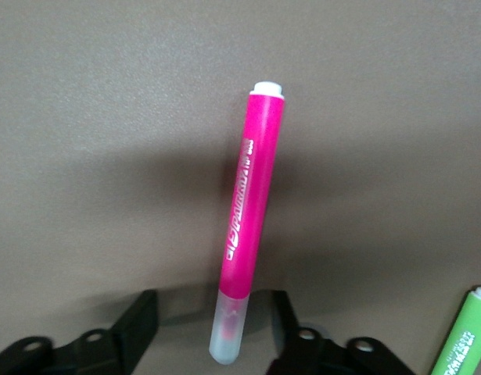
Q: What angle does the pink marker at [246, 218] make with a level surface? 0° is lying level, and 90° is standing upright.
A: 1°
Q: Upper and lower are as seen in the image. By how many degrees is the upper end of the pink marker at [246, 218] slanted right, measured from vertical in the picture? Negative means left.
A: 10
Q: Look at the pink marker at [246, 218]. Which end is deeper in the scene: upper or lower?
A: the lower end
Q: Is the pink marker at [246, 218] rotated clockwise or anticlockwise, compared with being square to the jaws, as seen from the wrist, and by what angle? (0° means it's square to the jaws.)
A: clockwise by 10°
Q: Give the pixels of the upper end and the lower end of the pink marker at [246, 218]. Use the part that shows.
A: [269, 82] and [221, 363]
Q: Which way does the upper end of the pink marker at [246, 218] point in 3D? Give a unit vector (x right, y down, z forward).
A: x=0.16, y=-0.96, z=-0.23
